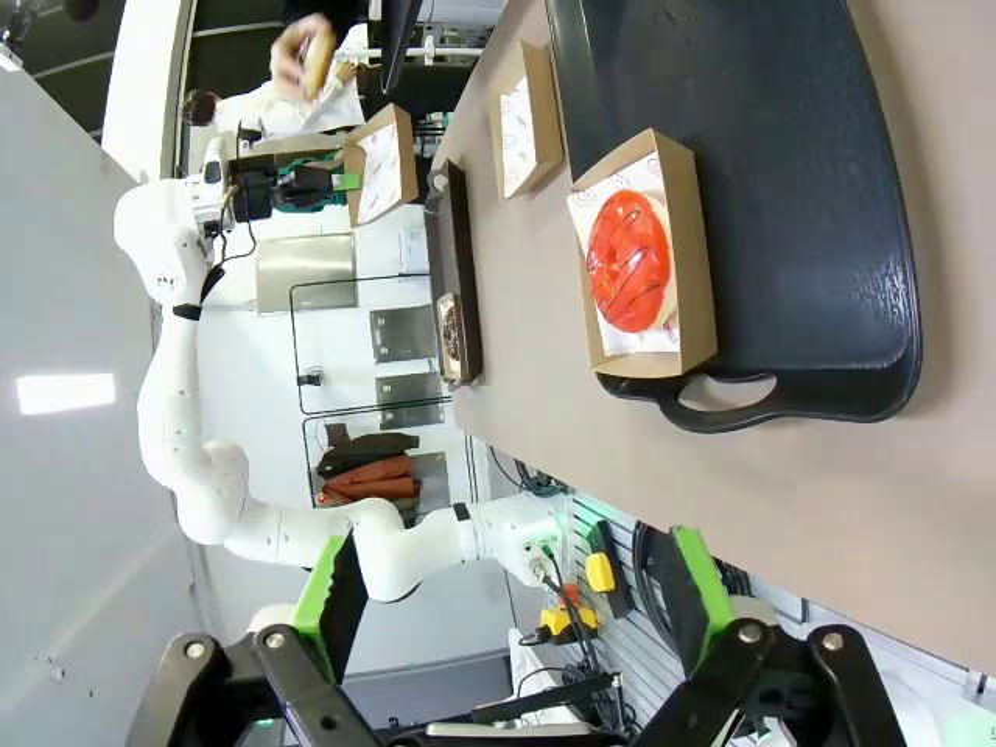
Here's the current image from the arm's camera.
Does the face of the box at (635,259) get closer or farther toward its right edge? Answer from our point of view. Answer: Closer
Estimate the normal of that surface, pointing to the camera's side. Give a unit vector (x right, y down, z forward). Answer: [-0.94, 0.11, -0.33]
